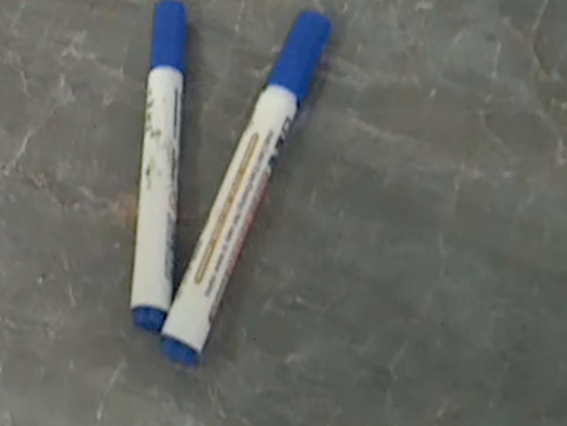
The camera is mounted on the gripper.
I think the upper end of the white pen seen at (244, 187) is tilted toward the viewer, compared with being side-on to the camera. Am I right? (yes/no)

No

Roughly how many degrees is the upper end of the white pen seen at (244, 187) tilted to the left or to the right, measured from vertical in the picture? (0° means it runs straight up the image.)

23 deg right

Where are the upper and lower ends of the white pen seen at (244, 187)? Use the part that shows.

(318, 11) and (171, 359)

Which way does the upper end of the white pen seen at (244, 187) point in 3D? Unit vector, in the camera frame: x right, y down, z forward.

(0.36, -0.87, 0.34)

